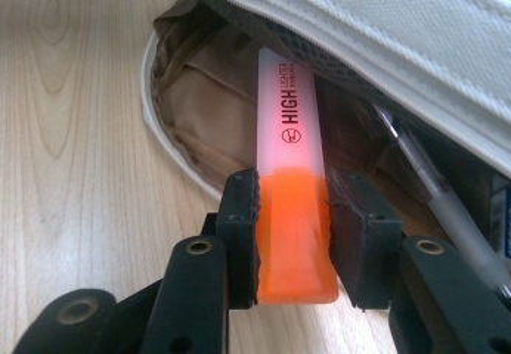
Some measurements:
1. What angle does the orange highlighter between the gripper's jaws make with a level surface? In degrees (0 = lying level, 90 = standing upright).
11 deg
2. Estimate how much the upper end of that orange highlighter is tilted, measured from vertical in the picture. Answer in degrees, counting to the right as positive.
-2
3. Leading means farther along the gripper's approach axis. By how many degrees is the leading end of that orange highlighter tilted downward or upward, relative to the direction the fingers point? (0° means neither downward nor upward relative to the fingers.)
Upward by 38 deg
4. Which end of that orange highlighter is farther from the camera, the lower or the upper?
The upper end
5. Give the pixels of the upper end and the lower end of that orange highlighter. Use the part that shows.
(x=287, y=47) and (x=296, y=303)
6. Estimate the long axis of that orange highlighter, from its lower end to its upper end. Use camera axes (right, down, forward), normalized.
[0.03, -0.82, 0.56]
